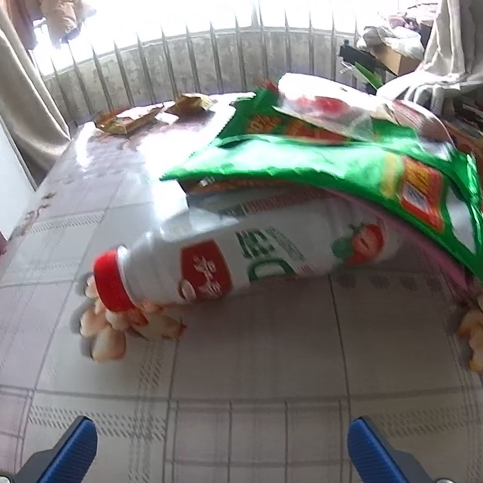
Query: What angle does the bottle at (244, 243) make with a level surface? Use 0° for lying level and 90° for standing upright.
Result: 5 deg
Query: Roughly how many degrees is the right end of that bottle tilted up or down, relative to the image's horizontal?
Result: 13 deg up
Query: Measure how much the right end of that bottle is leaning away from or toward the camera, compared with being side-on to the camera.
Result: 3 deg away
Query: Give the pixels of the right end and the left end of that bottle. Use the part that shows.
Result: (395, 216) and (95, 285)
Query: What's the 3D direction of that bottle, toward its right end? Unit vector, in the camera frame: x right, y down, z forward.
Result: x=0.97, y=-0.23, z=0.03
